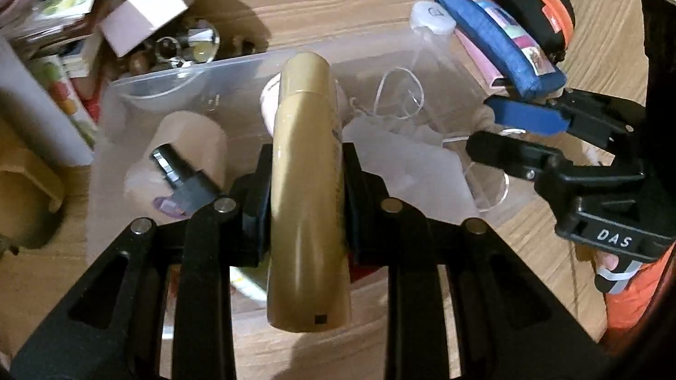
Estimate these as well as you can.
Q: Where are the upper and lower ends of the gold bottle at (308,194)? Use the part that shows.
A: (306,52) and (310,332)
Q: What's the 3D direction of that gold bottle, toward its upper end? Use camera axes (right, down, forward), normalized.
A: (-0.07, -0.95, 0.32)
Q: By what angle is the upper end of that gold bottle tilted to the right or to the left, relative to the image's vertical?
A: 1 degree to the left.
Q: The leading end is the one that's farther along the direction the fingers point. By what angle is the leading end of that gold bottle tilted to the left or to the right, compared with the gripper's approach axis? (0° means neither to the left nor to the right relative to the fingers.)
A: 1 degree to the left.
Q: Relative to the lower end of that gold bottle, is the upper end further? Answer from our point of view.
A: Yes.
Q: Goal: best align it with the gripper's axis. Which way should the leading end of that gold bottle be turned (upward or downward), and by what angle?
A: Turn it 34 degrees downward.
